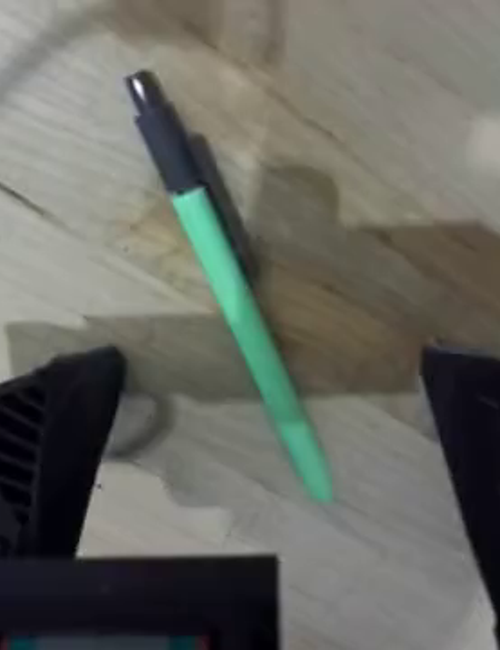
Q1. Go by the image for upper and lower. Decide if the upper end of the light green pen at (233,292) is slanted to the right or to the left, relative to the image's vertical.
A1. left

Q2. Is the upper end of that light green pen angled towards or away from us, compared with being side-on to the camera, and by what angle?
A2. towards by 21°

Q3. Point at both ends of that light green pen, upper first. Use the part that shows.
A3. (136,73) and (326,502)

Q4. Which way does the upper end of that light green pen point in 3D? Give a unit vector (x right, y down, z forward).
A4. (-0.38, -0.85, -0.37)

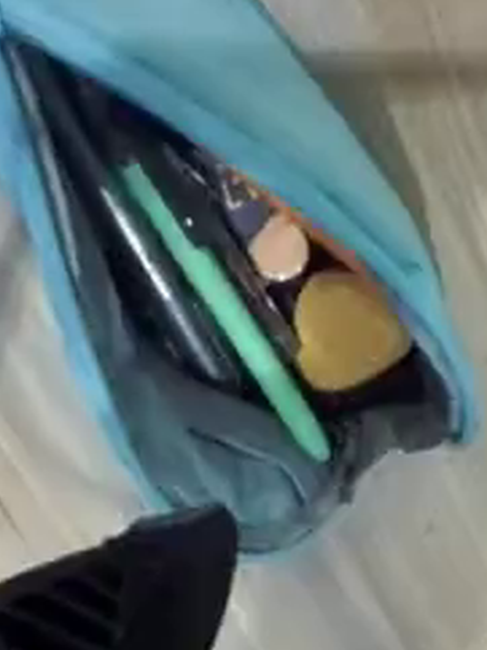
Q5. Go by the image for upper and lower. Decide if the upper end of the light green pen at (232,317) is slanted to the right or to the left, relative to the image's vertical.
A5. left

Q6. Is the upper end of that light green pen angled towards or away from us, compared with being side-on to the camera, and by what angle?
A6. towards by 14°

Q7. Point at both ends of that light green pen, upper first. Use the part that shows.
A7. (128,163) and (328,459)

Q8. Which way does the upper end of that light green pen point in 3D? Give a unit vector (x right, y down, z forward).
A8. (-0.53, -0.81, -0.24)

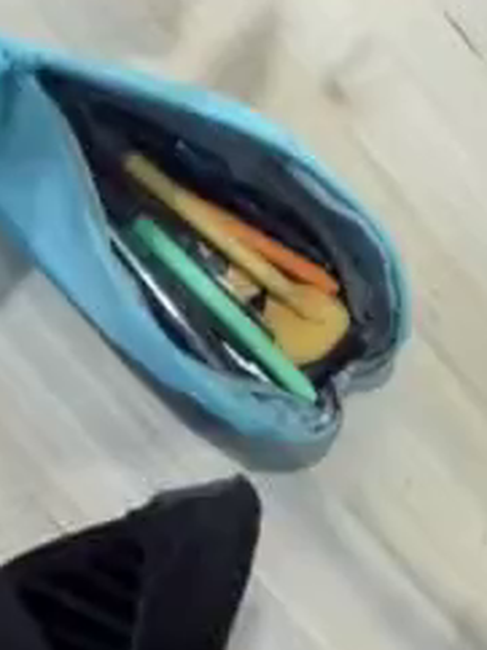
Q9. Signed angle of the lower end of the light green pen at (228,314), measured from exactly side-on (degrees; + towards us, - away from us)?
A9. 5

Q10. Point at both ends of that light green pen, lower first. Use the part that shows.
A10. (314,403) and (137,219)

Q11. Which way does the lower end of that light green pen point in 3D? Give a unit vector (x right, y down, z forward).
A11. (0.68, 0.73, -0.07)

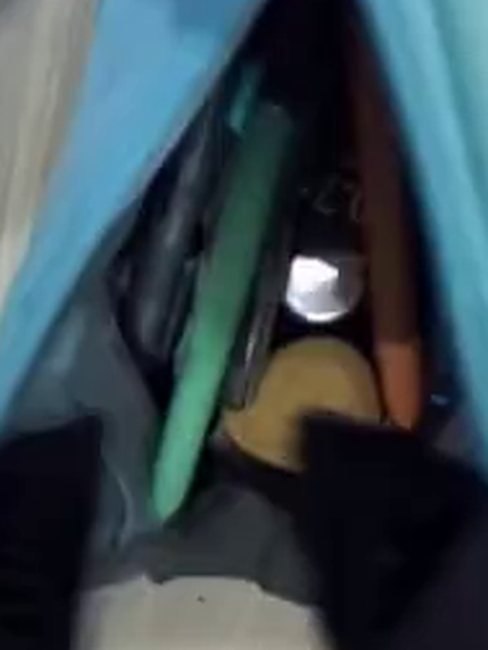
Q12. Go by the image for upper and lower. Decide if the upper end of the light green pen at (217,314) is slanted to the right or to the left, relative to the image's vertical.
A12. right

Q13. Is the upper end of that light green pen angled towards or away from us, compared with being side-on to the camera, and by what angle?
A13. towards by 29°

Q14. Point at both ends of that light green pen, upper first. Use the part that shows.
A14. (274,103) and (161,519)

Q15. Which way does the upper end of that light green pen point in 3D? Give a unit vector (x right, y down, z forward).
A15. (0.25, -0.85, -0.46)

